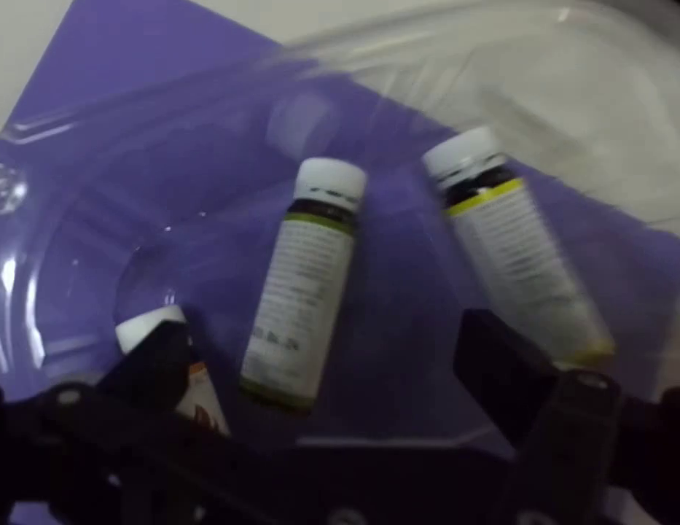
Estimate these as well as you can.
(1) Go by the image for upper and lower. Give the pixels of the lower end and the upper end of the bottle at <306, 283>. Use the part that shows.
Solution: <273, 406> and <340, 160>
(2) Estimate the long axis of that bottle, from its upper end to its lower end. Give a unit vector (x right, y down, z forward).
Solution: x=-0.24, y=0.95, z=-0.21
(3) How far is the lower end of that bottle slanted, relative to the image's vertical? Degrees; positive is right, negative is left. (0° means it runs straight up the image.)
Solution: -15
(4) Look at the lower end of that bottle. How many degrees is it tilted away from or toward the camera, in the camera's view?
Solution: toward by 10°
